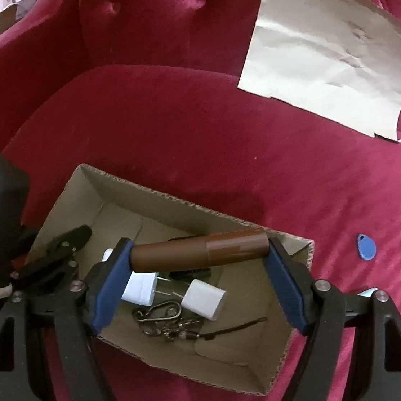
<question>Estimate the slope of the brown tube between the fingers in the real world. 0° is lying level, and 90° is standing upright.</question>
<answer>4 degrees</answer>
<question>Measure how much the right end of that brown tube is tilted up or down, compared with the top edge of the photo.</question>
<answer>up by 10 degrees</answer>
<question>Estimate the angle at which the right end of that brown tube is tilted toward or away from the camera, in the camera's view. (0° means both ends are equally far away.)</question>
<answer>toward by 4 degrees</answer>
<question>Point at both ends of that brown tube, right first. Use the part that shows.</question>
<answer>(267, 238) and (130, 262)</answer>
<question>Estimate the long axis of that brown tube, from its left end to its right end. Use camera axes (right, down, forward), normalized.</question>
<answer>(0.98, -0.18, -0.02)</answer>
